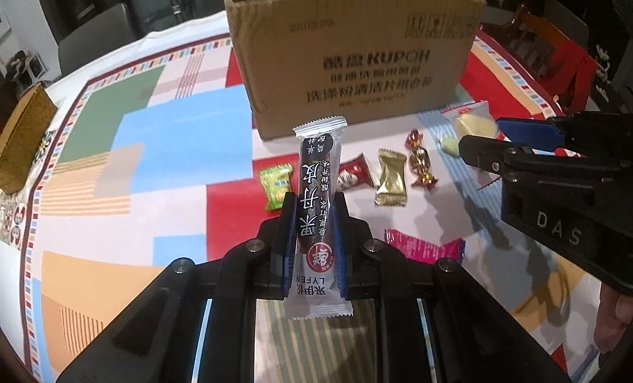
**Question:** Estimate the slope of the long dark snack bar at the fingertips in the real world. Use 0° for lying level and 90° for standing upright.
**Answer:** 4°.

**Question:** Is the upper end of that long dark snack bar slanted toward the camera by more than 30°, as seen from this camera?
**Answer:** Nope.

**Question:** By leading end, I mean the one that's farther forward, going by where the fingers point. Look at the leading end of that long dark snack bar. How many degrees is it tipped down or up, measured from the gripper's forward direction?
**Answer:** 40° up.

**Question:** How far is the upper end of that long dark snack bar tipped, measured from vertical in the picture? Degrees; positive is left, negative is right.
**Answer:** -2

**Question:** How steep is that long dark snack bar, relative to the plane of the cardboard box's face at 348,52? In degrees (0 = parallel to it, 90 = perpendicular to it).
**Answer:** 76°.

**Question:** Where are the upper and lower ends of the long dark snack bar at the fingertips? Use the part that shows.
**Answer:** 319,116 and 311,318

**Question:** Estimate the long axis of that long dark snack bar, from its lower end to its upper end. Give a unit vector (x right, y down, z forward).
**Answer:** (0.03, -0.93, 0.38)

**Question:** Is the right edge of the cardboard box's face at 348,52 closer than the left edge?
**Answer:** Nope.

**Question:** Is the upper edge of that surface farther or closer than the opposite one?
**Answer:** Closer.

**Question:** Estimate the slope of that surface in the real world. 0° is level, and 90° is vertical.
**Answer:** 88°.

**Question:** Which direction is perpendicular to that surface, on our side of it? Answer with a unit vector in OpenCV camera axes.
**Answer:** (0.21, 0.89, -0.41)

